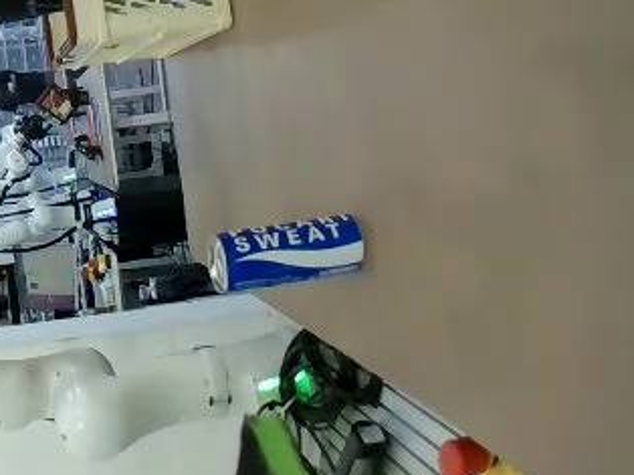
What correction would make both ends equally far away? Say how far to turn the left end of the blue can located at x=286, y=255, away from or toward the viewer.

Turn it 14 deg away from the viewer.

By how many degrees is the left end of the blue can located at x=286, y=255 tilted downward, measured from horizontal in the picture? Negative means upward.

10

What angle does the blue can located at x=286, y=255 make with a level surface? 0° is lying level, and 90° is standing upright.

84 deg.

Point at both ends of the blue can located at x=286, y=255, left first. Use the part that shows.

x=209, y=268 and x=362, y=240

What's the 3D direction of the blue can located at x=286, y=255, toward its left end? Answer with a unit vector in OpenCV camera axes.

x=-0.94, y=0.17, z=-0.28

